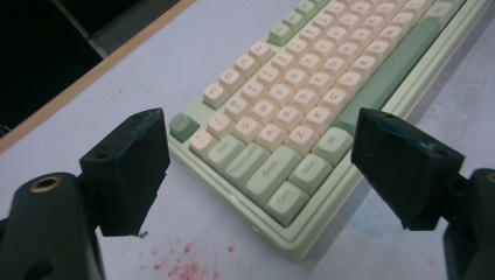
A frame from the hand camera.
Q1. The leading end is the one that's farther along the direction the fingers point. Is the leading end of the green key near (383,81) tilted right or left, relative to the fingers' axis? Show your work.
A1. Ends: upper (438,21); lower (339,129)
Axis, lower to upper (right, down, forward): (0.70, -0.67, 0.23)
Fingers: (0.00, -0.30, 0.95)
Result: Right

